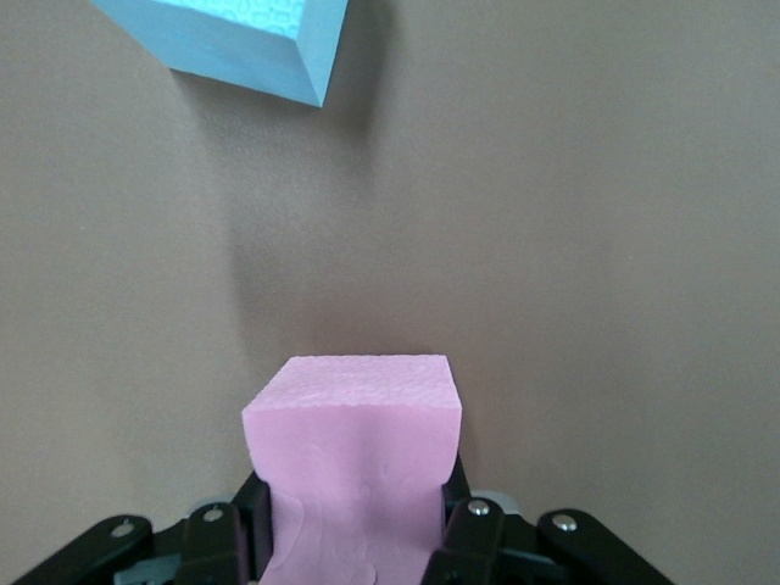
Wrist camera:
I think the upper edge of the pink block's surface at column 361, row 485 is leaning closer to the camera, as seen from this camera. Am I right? yes
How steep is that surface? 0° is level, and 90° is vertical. 3 deg
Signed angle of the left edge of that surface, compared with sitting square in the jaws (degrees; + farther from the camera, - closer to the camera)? 2
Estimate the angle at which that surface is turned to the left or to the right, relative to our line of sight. 5 deg left
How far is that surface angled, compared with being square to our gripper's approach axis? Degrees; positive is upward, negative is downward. 0
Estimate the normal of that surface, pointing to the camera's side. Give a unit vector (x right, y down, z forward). x=-0.03, y=0.12, z=-0.99
